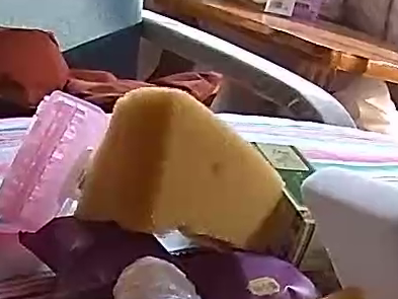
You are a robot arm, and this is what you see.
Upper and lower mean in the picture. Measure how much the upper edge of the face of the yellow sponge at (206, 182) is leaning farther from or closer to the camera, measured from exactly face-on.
Closer by 3°

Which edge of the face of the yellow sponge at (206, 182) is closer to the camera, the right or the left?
Left

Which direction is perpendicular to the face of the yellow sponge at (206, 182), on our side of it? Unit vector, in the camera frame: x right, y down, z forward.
(0.71, 0.00, -0.70)

